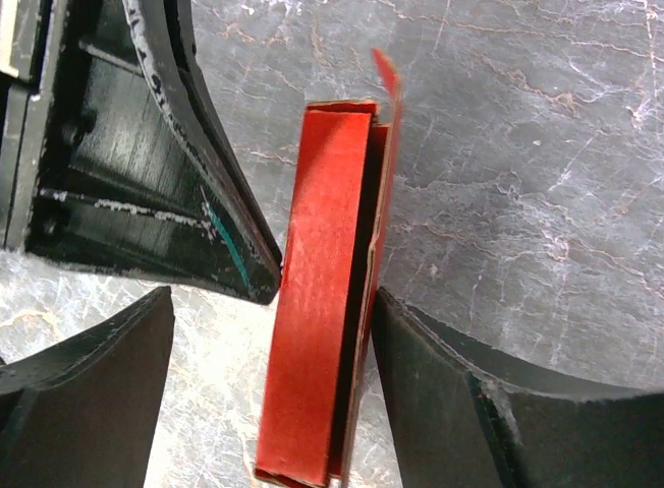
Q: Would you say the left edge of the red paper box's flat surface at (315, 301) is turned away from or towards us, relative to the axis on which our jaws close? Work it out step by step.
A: Normal (right, down, forward): (-0.20, -0.16, -0.97)
Line between the fingertips: (0.99, 0.00, 0.12)
Result: Away
